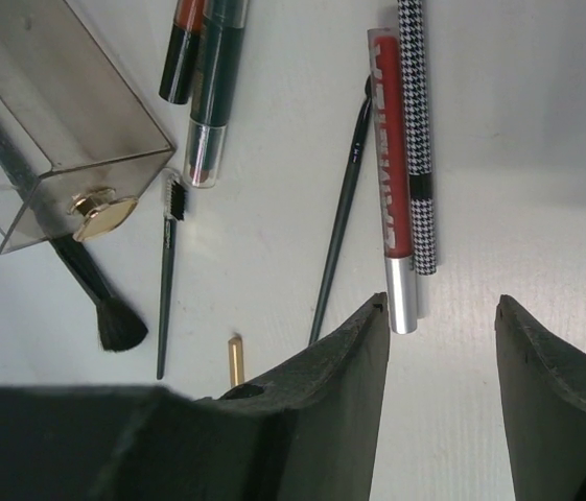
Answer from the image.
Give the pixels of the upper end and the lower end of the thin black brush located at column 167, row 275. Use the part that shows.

column 176, row 175 and column 159, row 379

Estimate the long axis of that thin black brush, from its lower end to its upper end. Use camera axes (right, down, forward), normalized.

(0.19, -0.78, -0.60)

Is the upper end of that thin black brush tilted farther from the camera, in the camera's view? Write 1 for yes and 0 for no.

0

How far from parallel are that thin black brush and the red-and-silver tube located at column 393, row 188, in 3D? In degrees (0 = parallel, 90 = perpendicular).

27 degrees.

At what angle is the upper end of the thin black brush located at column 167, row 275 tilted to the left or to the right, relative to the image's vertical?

5 degrees to the right.

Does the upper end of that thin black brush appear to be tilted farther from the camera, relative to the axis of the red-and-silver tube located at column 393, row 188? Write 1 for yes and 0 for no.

0

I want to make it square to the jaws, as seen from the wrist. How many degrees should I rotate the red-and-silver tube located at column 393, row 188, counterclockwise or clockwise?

Turn it 2 degrees clockwise.

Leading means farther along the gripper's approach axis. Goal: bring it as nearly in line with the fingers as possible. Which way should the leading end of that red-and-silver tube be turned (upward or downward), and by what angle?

Turn it 59 degrees downward.

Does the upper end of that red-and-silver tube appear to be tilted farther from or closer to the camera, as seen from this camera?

Closer to the camera.

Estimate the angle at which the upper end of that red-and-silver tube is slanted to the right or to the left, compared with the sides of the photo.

4 degrees to the left.

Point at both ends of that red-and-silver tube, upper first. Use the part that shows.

column 381, row 29 and column 404, row 333

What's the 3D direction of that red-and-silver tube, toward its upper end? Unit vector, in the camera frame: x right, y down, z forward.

(-0.14, -0.94, -0.32)

